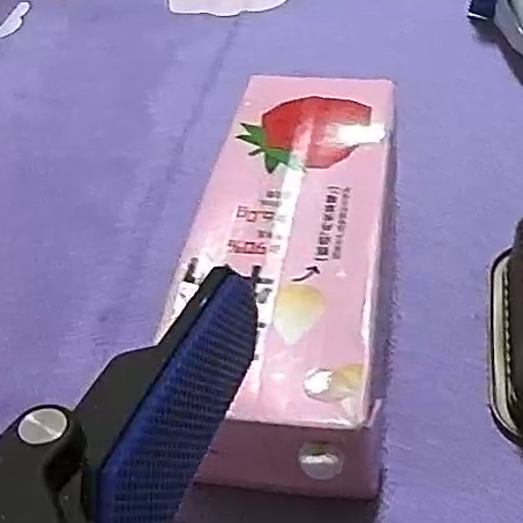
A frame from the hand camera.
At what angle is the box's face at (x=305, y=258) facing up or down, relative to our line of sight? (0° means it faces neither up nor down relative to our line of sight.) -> 41 degrees up
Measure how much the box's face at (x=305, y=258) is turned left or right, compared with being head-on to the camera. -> 6 degrees left
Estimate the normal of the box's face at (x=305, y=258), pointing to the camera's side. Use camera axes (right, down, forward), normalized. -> [-0.12, -0.65, -0.75]
